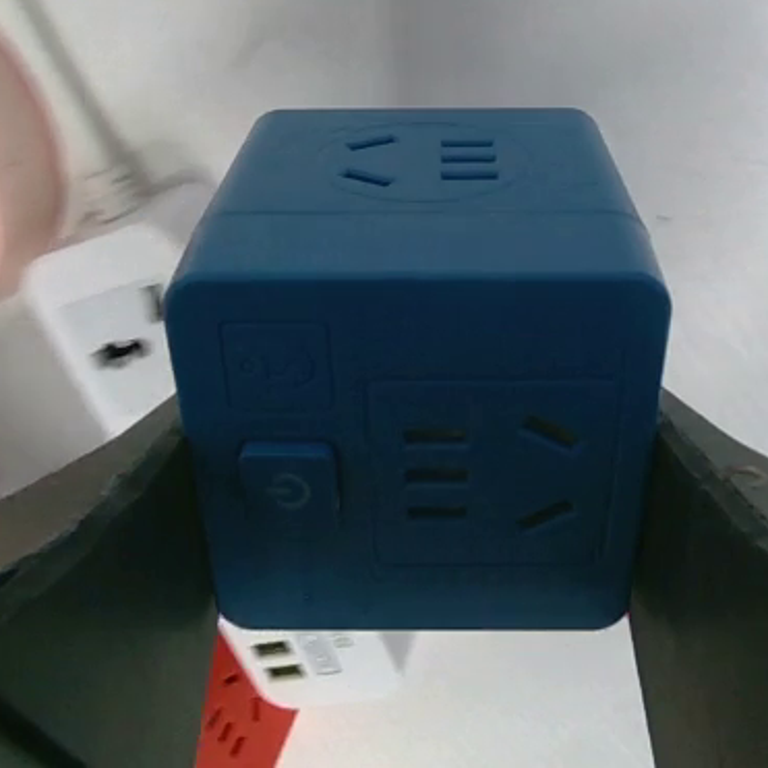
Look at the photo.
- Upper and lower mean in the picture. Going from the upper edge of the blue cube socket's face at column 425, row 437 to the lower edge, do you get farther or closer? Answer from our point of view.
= Farther
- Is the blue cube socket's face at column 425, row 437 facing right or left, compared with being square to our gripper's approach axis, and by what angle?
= Left by 1°
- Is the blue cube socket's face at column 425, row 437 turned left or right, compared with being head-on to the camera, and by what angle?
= Left by 2°
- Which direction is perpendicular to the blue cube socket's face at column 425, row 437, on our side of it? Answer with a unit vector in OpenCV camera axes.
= x=-0.06, y=0.55, z=-0.83
